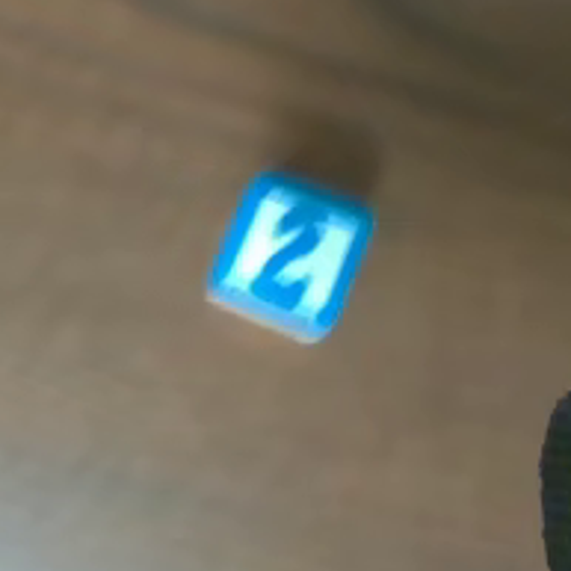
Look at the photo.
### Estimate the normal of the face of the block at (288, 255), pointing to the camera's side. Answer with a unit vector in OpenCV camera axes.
(0.08, -0.07, -0.99)

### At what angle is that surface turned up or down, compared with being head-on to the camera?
6 deg up

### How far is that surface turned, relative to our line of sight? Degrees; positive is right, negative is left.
5

